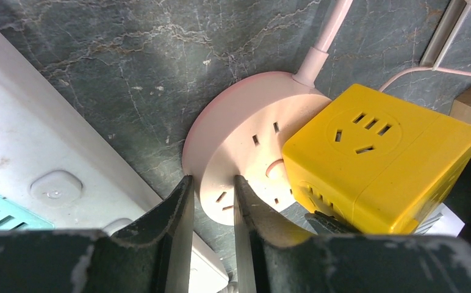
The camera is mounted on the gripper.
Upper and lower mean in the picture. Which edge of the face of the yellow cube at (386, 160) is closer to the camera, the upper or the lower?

lower

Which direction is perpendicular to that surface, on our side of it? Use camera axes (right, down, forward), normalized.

[-0.33, -0.61, -0.73]

